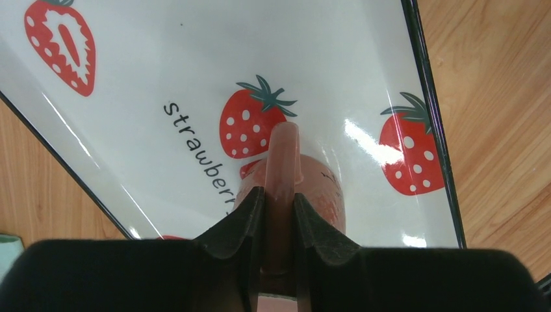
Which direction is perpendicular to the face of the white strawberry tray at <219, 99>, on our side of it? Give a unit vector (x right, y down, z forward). (-0.12, 0.47, -0.87)
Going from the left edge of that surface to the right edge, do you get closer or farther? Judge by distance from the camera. Closer
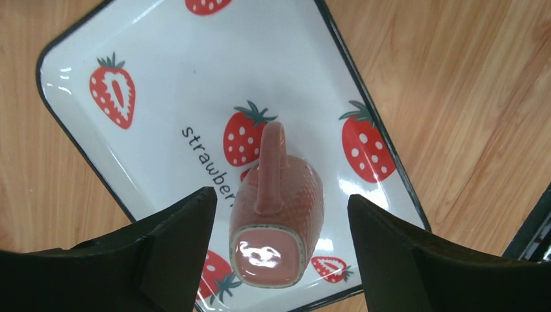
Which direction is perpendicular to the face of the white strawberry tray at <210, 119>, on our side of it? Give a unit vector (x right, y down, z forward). (-0.11, 0.28, -0.95)
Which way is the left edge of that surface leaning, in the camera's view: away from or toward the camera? Away from the camera
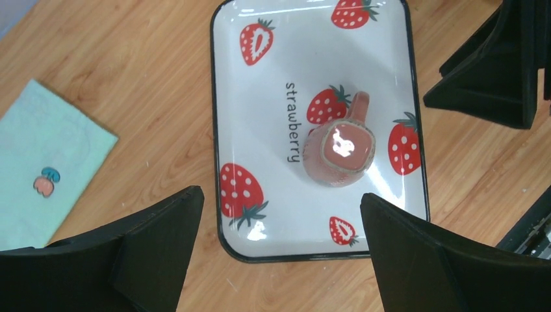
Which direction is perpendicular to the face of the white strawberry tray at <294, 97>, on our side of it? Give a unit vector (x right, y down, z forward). (-0.07, -0.08, -0.99)
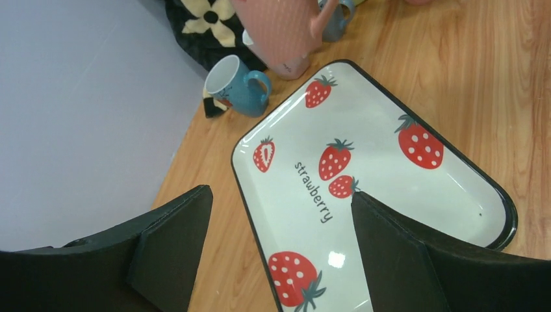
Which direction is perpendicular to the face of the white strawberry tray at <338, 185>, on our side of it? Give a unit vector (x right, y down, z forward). (-0.58, -0.44, -0.69)
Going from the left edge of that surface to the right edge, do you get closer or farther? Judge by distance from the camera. Closer
